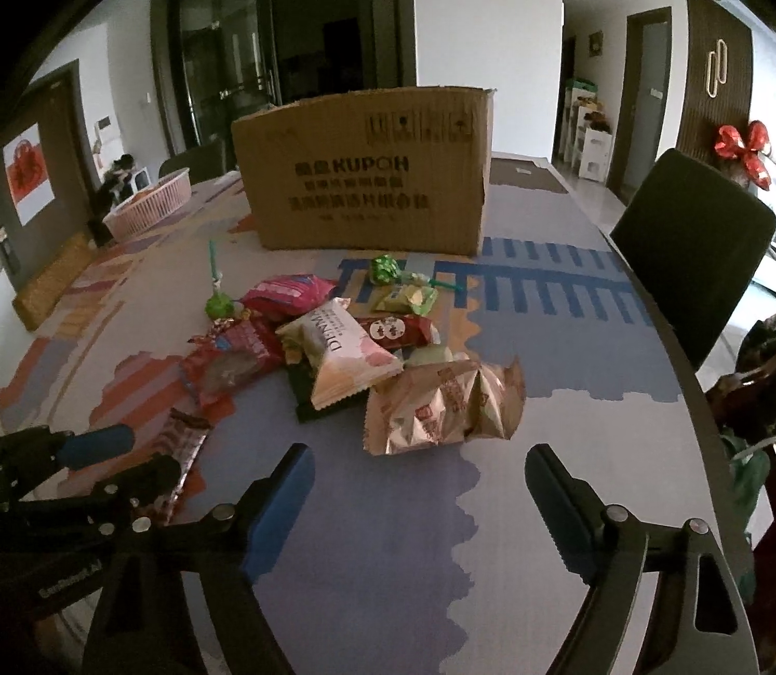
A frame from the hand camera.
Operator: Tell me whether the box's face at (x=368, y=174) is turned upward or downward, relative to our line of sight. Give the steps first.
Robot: Normal (right, down, forward): [-0.24, 0.73, -0.64]
Result: Downward.
